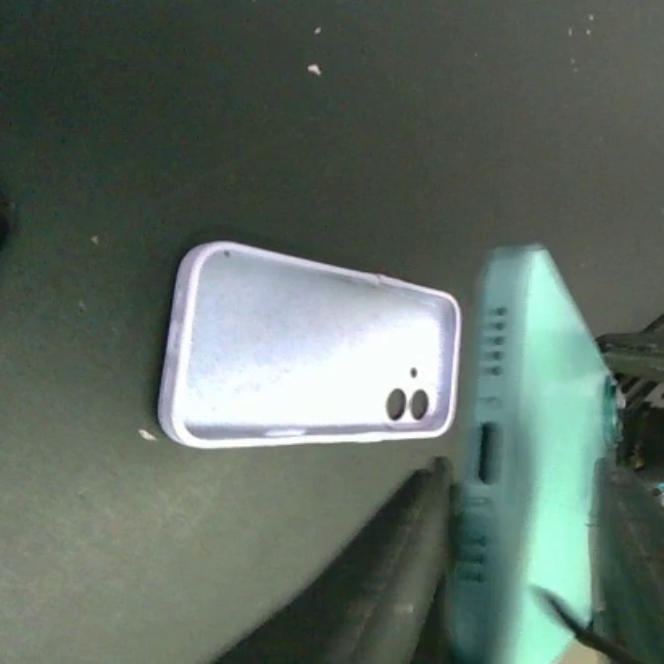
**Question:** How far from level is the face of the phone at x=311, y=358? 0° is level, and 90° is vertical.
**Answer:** 1 degree

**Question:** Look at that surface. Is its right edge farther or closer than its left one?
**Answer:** farther

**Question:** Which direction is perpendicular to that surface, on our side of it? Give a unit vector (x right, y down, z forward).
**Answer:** x=0.63, y=0.05, z=-0.77

